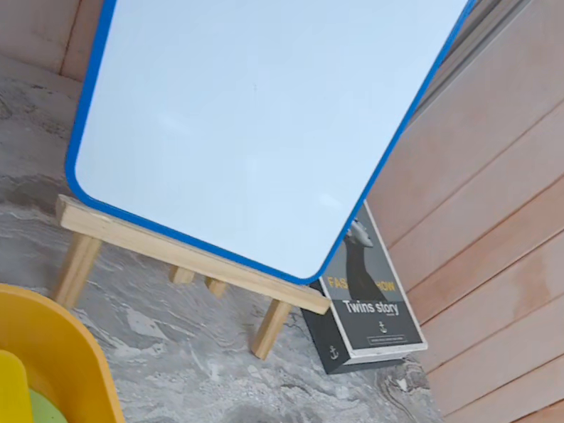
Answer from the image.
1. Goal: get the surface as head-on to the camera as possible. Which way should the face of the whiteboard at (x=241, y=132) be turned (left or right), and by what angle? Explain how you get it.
Normal (right, down, forward): x=0.38, y=0.45, z=-0.81
Result: Turn it 20° left.
